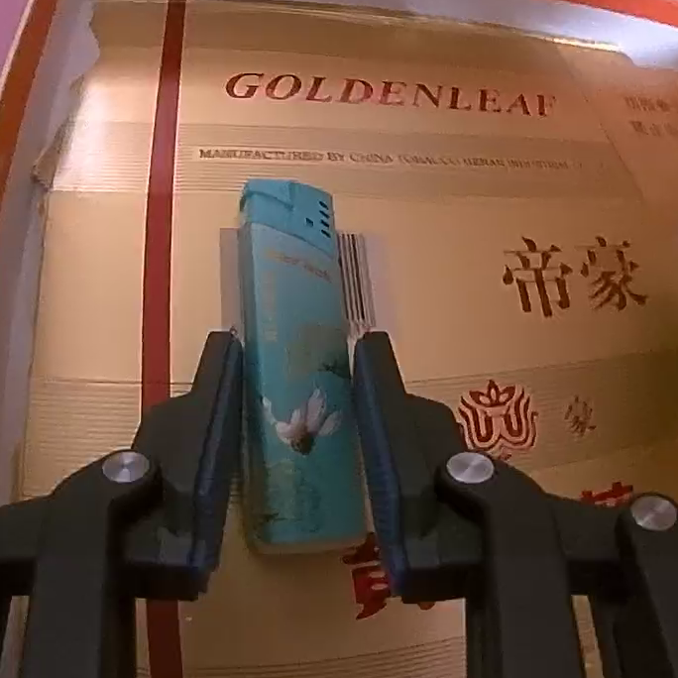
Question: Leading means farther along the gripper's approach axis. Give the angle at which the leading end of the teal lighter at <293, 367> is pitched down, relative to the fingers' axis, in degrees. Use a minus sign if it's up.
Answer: -42

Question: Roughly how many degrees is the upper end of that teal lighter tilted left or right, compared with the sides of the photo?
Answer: left by 3°

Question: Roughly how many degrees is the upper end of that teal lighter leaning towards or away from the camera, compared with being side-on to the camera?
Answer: away by 18°

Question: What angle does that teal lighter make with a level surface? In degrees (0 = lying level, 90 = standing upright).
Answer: 4°

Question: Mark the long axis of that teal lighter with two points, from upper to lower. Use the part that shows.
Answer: <282, 178> and <304, 554>

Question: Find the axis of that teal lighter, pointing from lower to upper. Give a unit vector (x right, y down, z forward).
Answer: [-0.09, -0.94, 0.32]

